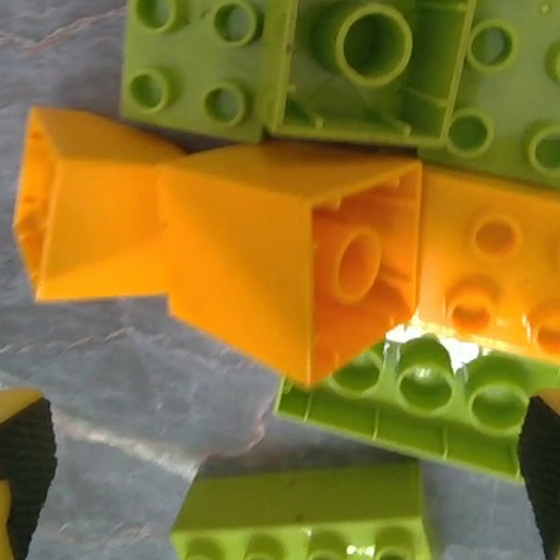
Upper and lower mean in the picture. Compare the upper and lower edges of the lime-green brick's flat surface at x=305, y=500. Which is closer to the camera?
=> lower
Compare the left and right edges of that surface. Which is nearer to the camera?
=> right
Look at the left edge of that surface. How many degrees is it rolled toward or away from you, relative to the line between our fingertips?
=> away by 16 degrees
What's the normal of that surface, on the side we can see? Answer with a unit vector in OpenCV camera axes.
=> [-0.27, -0.88, -0.39]
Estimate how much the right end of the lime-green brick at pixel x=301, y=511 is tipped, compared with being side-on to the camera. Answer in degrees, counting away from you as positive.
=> -18
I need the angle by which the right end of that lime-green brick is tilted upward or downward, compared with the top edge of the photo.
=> up by 3 degrees
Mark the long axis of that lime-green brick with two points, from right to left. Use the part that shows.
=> x=431, y=504 and x=172, y=517
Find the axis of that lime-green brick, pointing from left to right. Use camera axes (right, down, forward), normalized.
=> [0.95, -0.15, -0.29]
